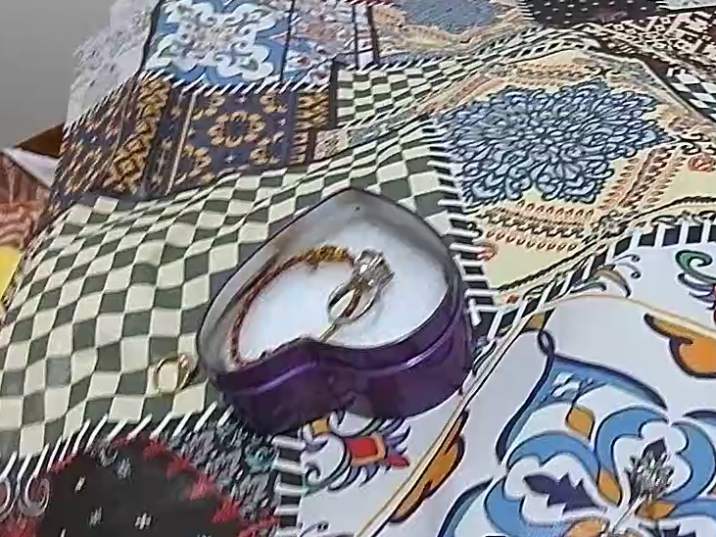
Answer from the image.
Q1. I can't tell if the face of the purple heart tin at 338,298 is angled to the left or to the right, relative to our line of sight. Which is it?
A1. to the left

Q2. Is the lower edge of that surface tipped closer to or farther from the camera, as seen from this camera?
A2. closer to the camera

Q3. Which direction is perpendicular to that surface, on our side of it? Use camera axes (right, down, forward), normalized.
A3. x=-0.39, y=-0.72, z=-0.58

